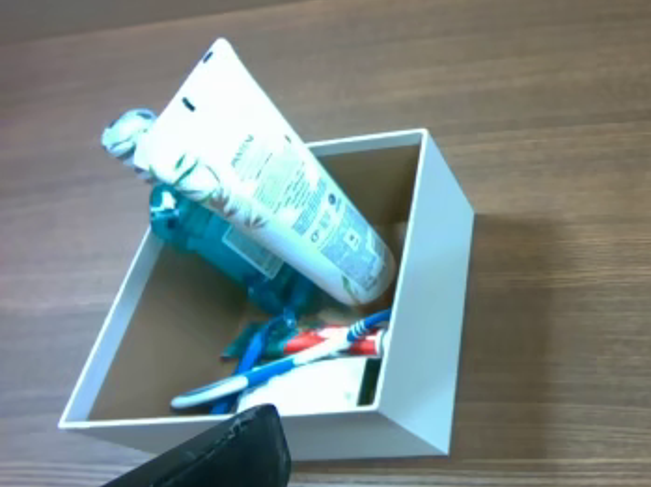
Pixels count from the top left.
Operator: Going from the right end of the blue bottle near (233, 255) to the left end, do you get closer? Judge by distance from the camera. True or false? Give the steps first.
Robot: Ends: left (144, 197); right (312, 308)
Axis, right to left (right, down, forward): [-0.53, -0.48, -0.69]
Result: true
